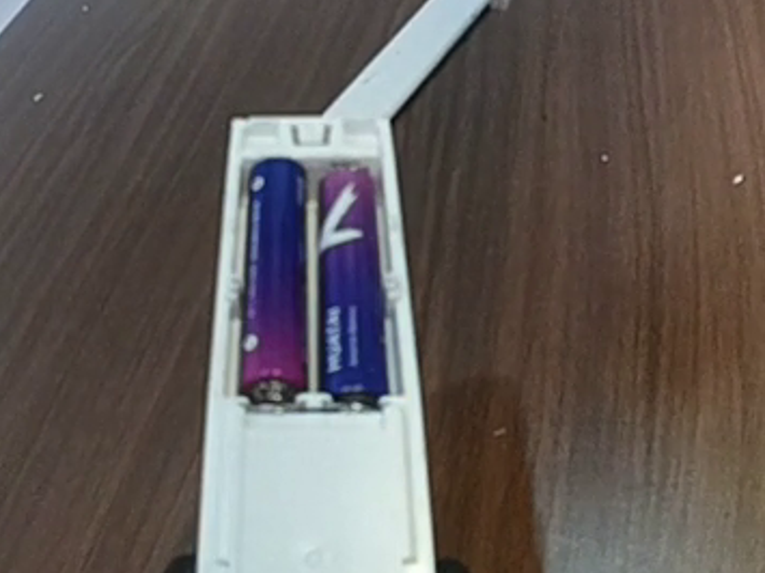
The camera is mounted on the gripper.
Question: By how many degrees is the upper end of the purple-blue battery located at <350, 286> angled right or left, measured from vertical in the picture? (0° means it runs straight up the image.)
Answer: 3° left.

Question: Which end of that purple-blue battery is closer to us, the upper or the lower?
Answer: Lower.

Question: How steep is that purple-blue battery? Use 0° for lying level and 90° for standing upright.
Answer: 4°.

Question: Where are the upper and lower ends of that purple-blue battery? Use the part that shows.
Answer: <343, 168> and <356, 404>

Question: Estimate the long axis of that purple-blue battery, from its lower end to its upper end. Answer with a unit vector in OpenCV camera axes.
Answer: (-0.07, -0.81, 0.58)

